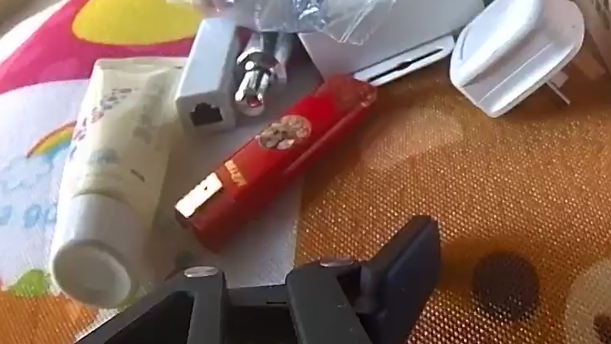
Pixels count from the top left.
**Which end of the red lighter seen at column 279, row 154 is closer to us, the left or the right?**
the left end

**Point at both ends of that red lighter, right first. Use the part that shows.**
column 369, row 78 and column 193, row 232

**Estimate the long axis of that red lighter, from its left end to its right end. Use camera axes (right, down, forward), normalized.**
[0.69, -0.61, 0.39]

